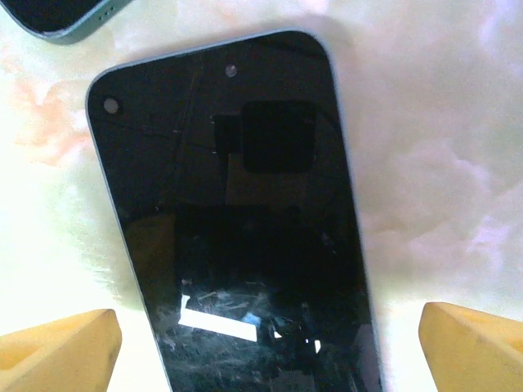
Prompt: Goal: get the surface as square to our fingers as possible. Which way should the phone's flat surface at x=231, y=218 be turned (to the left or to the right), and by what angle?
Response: Turn it to the left by 1°.

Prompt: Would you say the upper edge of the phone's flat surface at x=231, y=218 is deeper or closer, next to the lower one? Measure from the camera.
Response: Closer.

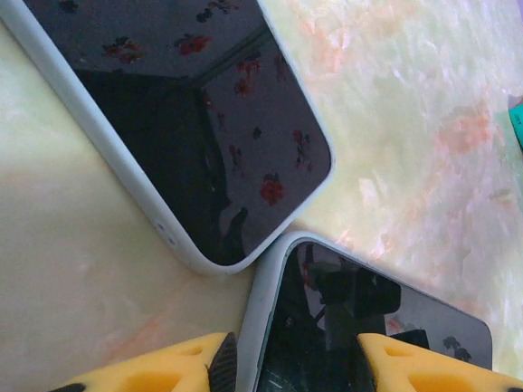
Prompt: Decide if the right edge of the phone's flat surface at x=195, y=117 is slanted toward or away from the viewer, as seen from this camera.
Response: Away from the viewer.

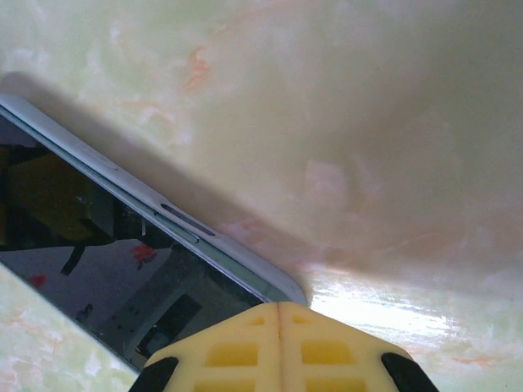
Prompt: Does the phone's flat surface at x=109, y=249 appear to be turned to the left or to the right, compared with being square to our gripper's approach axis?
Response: To the left.

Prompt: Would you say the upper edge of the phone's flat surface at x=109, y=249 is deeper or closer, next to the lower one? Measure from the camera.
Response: Closer.

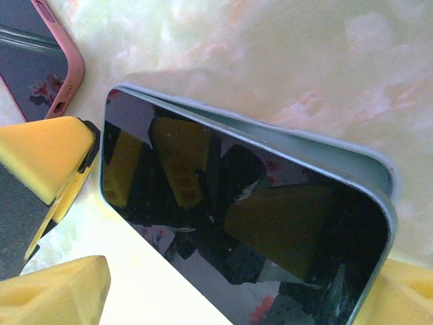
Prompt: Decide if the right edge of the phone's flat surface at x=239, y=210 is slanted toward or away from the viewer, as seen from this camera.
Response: Toward the viewer.

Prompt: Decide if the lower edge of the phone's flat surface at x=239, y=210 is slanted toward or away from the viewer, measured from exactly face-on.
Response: Away from the viewer.

